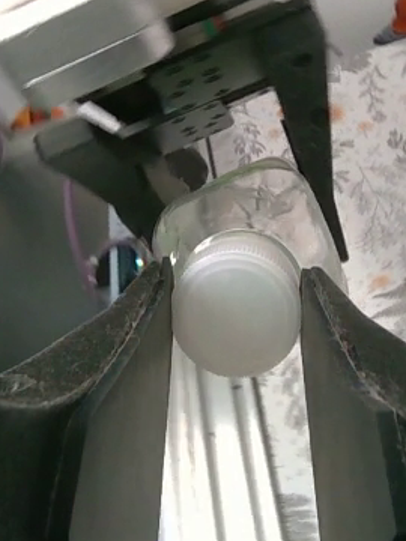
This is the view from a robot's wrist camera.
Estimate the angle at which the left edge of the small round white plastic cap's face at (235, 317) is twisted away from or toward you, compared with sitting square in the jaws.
Toward by 3°.
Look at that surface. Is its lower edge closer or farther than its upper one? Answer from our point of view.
Farther.
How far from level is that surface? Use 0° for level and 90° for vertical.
64°.
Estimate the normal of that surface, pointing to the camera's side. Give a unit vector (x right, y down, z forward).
x=-0.02, y=0.46, z=-0.89
